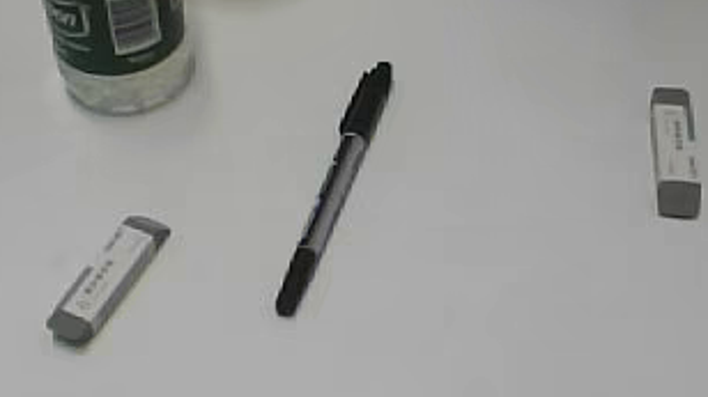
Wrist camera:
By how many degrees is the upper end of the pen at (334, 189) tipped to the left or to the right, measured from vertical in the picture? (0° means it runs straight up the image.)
right by 21°
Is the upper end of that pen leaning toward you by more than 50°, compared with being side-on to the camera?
no
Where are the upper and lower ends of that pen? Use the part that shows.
(384, 61) and (284, 316)
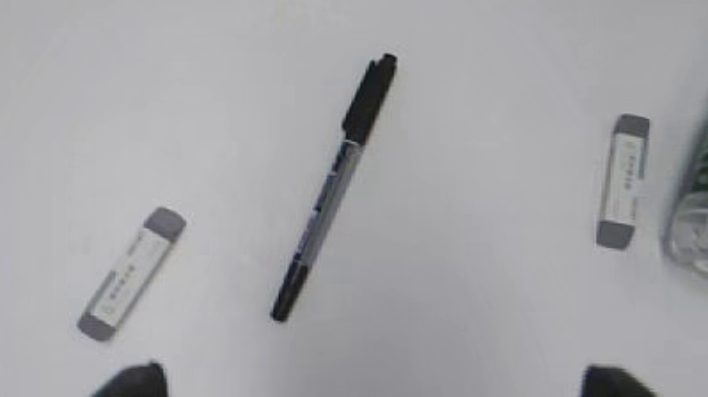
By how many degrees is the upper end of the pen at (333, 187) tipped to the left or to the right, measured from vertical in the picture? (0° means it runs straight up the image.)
right by 22°
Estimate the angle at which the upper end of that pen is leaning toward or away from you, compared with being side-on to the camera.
away by 10°
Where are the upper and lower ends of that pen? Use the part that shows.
(388, 53) and (278, 321)
